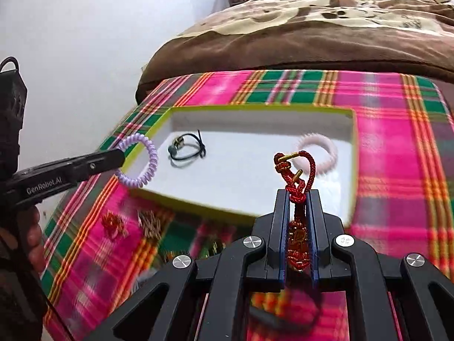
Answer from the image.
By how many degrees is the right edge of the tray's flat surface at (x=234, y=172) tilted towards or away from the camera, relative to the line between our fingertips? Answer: 6 degrees towards the camera
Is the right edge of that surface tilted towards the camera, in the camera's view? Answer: yes
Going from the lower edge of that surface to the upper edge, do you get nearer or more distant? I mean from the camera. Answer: more distant
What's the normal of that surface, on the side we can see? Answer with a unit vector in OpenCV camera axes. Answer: x=-0.31, y=-0.64, z=-0.70
